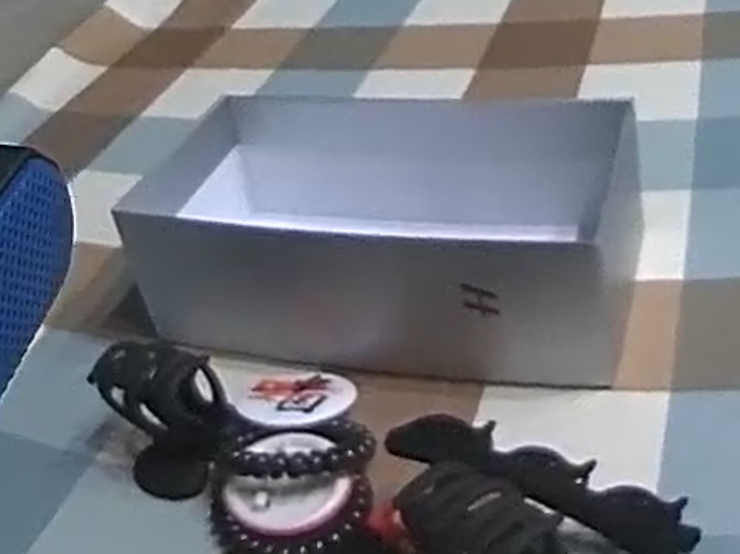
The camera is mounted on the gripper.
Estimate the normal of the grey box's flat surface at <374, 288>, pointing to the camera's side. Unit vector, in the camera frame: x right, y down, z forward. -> (-0.36, 0.59, -0.72)
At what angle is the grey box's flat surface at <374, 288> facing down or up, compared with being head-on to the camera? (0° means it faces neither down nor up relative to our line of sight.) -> 40 deg down
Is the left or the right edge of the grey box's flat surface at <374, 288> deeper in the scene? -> Left
